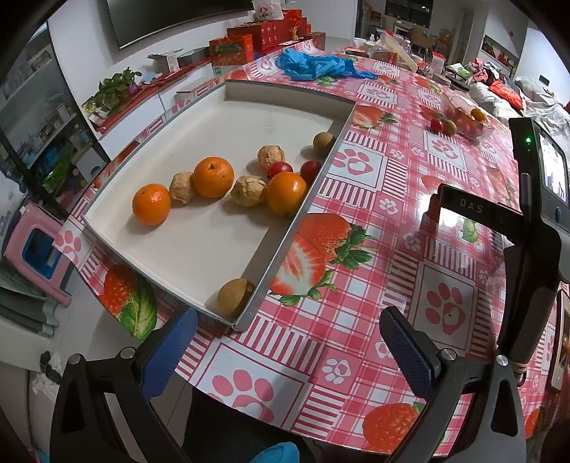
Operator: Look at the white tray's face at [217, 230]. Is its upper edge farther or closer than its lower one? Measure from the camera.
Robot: Farther.
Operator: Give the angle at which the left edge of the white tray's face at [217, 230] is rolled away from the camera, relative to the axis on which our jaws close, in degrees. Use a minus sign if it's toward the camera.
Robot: 1
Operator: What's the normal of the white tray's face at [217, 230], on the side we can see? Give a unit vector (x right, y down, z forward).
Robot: x=-0.01, y=-0.50, z=-0.87
